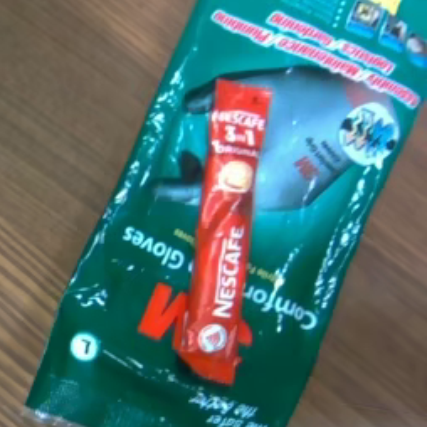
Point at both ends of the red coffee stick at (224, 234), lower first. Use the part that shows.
(206, 380) and (242, 79)
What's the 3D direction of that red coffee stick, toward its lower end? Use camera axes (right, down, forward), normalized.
x=-0.08, y=0.97, z=-0.22
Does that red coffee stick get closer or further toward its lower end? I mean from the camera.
closer
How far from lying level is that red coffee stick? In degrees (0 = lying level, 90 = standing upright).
1 deg
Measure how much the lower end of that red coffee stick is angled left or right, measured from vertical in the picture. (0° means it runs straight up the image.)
7 deg left
